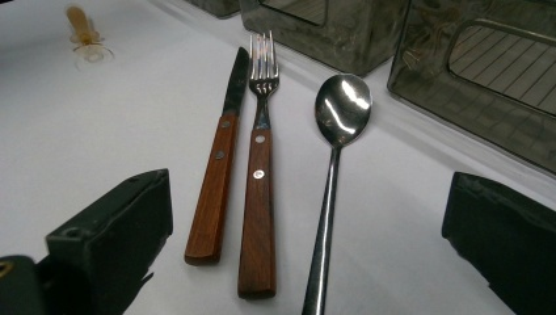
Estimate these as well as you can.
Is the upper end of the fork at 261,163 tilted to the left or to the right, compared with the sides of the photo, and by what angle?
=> To the right by 2°.
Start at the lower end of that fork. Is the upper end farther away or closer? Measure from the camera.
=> Farther away.
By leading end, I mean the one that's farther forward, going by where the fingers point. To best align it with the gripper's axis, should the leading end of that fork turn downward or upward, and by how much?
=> Turn it downward by 29°.
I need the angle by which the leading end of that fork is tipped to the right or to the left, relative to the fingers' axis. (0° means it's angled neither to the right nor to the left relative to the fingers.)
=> To the left by 1°.
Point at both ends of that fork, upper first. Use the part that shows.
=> 264,31 and 257,298
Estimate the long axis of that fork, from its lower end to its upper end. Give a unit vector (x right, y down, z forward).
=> (-0.02, -0.73, 0.68)
